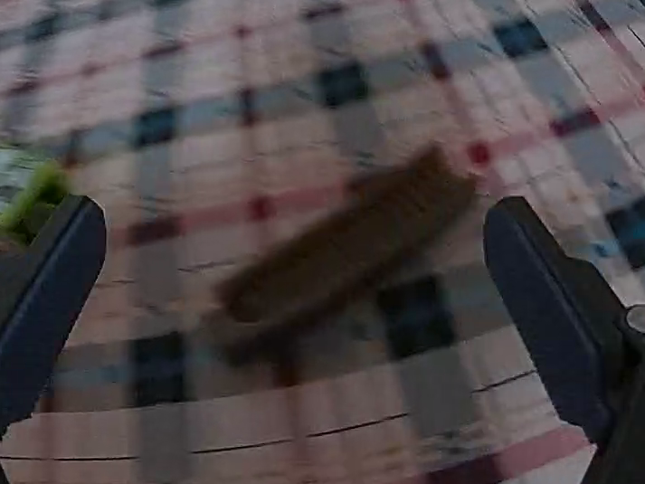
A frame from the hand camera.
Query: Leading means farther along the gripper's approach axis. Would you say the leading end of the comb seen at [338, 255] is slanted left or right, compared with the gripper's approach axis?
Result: Right.
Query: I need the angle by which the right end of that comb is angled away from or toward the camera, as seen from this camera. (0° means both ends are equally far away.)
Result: Away by 11°.
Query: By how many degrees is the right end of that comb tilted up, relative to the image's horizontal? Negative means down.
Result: 34
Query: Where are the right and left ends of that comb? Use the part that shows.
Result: [466, 164] and [204, 337]
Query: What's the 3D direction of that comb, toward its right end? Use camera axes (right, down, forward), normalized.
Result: [0.82, -0.54, 0.17]
